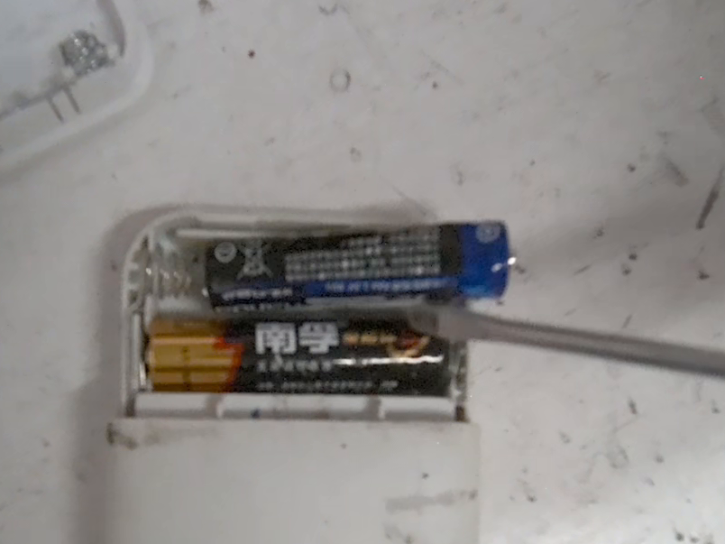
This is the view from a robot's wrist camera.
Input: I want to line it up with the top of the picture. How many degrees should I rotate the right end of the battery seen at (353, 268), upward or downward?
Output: Turn it 5° down
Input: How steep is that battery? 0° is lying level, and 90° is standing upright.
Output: 9°
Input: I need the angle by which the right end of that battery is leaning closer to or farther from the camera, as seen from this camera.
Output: 2° farther
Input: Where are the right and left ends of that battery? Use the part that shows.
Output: (512, 255) and (204, 280)
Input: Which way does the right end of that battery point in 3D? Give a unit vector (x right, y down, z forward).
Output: [1.00, -0.06, 0.04]
